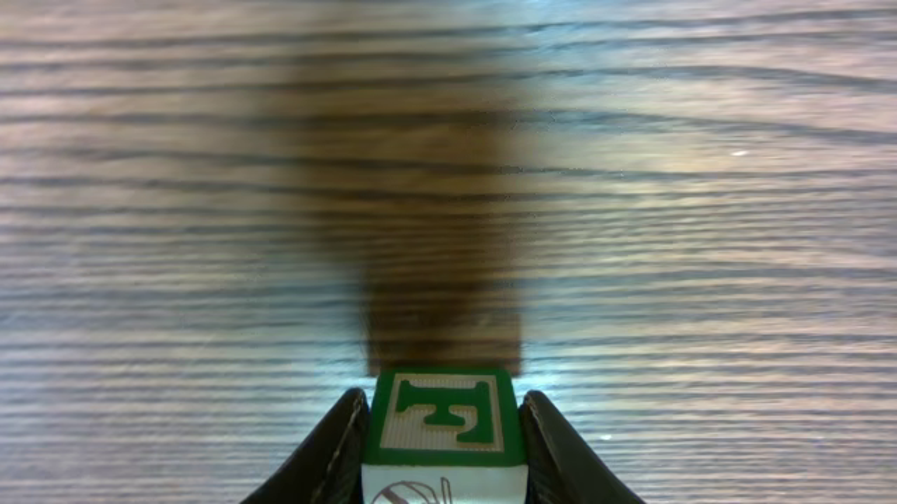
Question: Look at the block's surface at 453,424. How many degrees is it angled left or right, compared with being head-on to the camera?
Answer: right by 3 degrees

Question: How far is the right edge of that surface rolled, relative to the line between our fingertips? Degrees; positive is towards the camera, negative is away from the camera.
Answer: -1

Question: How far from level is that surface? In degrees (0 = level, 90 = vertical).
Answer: 86 degrees

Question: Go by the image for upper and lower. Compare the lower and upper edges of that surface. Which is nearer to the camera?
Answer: lower

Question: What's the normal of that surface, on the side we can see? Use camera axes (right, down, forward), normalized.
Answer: x=0.03, y=-0.92, z=-0.39

